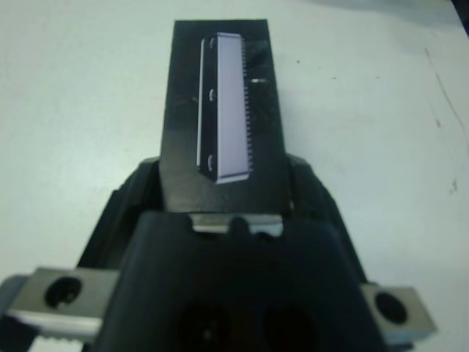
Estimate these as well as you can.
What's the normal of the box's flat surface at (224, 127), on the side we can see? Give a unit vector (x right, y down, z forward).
x=0.03, y=-0.32, z=-0.95
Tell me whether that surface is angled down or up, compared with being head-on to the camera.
up
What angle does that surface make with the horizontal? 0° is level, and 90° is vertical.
4°
